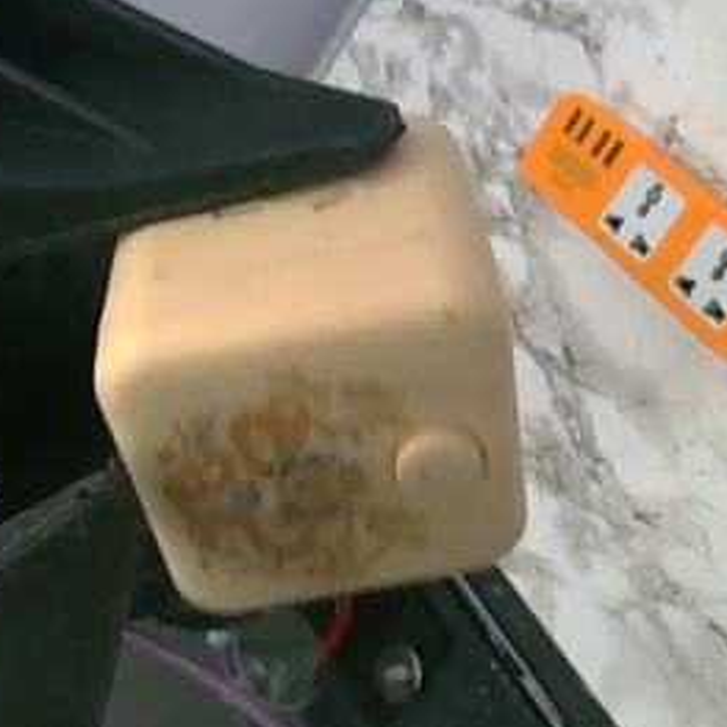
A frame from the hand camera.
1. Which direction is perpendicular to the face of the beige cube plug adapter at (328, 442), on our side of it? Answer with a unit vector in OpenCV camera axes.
(0.04, 0.61, -0.79)
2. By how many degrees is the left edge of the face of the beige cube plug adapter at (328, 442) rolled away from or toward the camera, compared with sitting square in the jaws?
8° toward the camera
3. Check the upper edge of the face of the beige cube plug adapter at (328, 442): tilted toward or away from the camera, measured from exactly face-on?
Toward the camera
